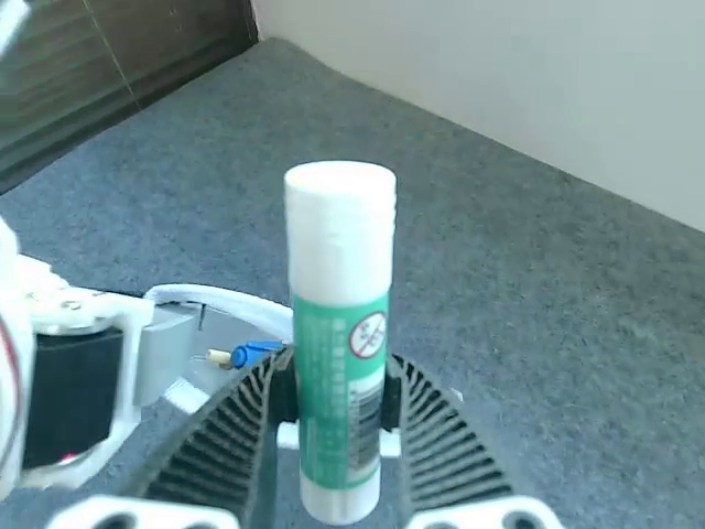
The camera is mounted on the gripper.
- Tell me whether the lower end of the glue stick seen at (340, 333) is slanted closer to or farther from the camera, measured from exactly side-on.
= Farther.
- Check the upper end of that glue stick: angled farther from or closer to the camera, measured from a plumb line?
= Farther.
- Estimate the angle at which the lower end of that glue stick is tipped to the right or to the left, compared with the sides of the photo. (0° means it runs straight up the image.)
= Left by 2°.
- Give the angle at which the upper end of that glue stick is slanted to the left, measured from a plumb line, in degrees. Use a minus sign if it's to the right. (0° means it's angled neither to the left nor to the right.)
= -17
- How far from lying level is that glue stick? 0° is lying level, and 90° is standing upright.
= 60°.
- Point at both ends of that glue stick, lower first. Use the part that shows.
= (335, 525) and (344, 161)
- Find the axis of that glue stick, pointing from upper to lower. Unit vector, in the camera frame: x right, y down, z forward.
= (-0.03, 0.92, 0.40)
